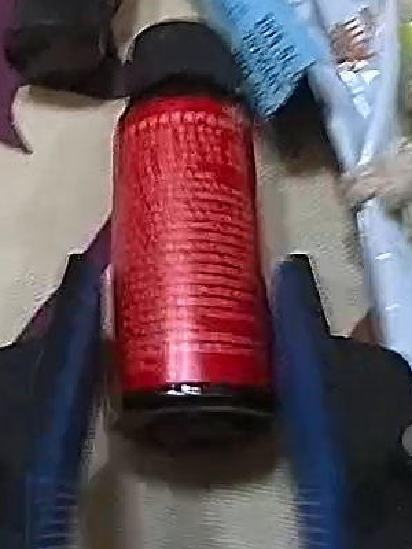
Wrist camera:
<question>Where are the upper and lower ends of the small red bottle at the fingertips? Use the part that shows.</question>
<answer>176,21 and 197,449</answer>
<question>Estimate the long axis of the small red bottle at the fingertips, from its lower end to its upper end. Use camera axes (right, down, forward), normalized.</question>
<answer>[-0.06, -0.88, 0.47]</answer>
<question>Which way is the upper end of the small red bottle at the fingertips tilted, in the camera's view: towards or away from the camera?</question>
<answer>away</answer>
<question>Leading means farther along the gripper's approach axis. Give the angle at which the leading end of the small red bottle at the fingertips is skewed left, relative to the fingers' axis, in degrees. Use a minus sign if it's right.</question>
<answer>3</answer>
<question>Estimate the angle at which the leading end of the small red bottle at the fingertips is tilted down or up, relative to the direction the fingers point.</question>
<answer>up by 33 degrees</answer>
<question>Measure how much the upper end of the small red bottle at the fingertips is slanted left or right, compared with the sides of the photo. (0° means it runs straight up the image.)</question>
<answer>left by 3 degrees</answer>
